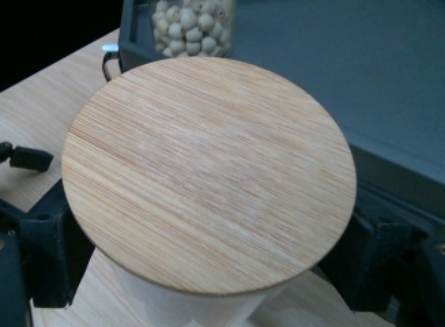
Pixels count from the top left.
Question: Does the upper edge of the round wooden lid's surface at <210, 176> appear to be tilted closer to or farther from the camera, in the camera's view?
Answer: farther

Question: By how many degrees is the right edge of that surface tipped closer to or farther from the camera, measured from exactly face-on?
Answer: farther by 8°

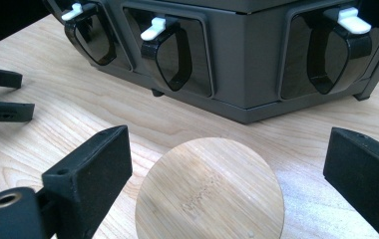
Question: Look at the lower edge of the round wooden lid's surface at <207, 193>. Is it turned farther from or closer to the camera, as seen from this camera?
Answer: closer

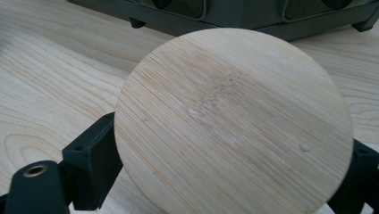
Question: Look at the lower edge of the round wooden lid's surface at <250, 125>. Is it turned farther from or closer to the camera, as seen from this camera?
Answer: closer

